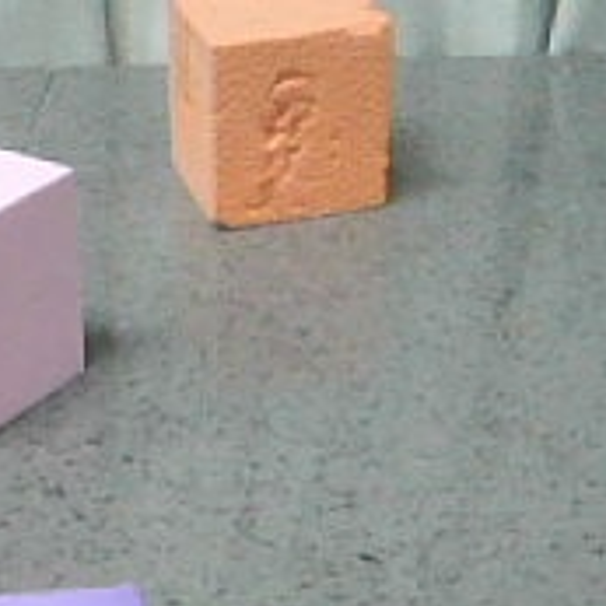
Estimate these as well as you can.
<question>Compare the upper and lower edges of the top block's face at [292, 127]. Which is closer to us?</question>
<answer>upper</answer>
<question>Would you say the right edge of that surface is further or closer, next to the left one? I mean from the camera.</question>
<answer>further</answer>
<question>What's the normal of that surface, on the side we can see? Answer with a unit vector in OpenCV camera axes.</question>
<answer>[0.29, 0.44, -0.85]</answer>
